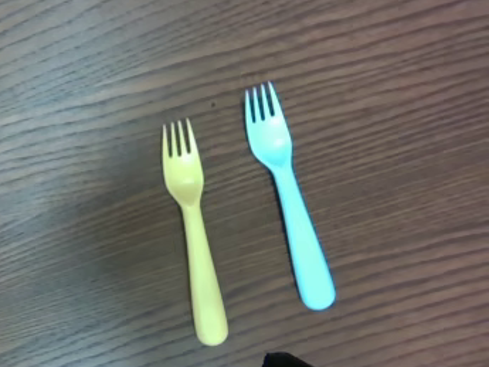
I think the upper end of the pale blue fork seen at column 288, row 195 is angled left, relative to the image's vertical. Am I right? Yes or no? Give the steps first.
Ends: upper column 254, row 87; lower column 324, row 309
Result: Yes
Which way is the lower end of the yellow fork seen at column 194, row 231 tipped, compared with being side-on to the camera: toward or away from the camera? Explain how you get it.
Ends: lower column 214, row 345; upper column 174, row 122
Axis, upper to lower (right, down, forward): (0.16, 0.98, 0.13)
Result: Away
